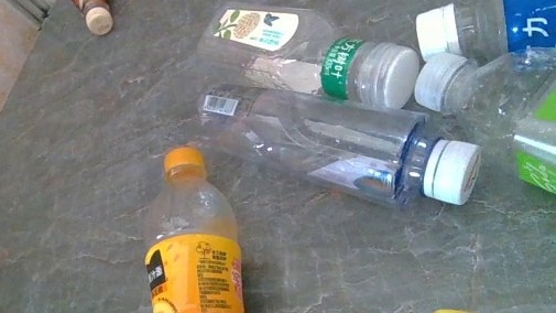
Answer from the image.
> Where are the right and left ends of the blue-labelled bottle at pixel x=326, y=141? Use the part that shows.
x=475, y=181 and x=197, y=107
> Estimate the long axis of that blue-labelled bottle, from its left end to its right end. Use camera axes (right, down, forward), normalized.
(0.84, 0.26, -0.48)
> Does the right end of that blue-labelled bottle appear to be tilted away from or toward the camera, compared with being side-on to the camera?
toward
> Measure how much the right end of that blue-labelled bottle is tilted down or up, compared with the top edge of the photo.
down by 15°
